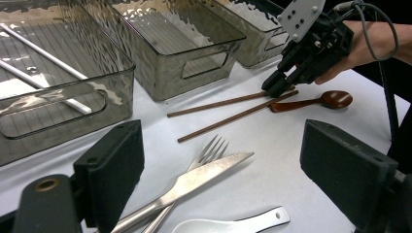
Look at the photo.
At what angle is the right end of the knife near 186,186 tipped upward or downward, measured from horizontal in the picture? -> up by 31°
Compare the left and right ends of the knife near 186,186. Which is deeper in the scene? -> right
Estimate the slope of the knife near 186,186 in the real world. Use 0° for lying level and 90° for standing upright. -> 4°
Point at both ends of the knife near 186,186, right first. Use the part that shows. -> 249,147 and 111,231
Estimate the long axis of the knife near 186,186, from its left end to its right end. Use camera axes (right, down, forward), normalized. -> x=0.79, y=-0.36, z=0.49
